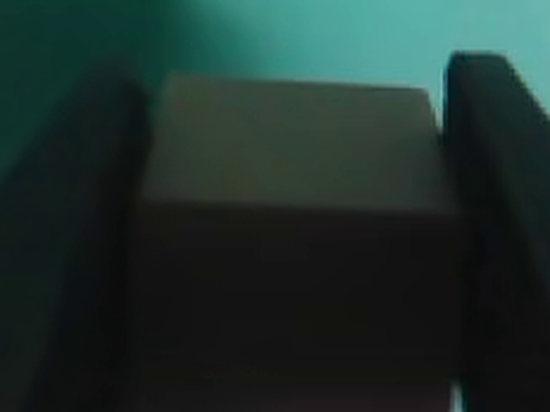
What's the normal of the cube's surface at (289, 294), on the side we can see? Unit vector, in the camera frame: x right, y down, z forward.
(-0.01, 0.42, -0.91)
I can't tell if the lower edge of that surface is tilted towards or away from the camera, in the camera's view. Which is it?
Away
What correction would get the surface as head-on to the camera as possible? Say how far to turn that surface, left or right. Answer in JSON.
{"turn": "none", "degrees": 0}
